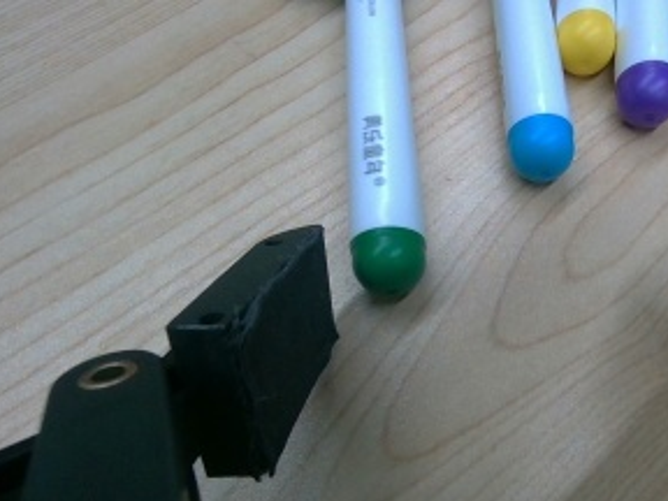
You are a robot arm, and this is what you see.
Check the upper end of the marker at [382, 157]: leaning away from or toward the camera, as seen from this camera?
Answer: away
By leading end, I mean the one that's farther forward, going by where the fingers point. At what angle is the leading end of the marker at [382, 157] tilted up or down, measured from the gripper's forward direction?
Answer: 50 degrees up
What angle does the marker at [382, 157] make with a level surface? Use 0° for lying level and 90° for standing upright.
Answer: 2 degrees
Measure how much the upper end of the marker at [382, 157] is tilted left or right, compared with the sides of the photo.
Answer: 3 degrees left
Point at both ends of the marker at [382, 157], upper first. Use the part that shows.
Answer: [374, 0] and [389, 296]
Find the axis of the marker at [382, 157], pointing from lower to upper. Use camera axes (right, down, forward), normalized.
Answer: (0.00, -0.89, 0.45)
